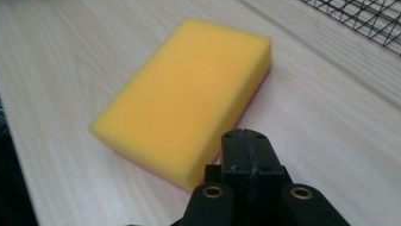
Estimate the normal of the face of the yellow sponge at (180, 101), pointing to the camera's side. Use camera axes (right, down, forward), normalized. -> x=-0.17, y=-0.55, z=-0.82
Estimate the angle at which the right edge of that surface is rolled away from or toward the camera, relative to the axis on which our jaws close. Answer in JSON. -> {"direction": "toward", "degrees": 8}
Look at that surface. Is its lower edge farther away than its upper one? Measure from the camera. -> no
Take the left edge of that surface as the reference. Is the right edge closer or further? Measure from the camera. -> closer
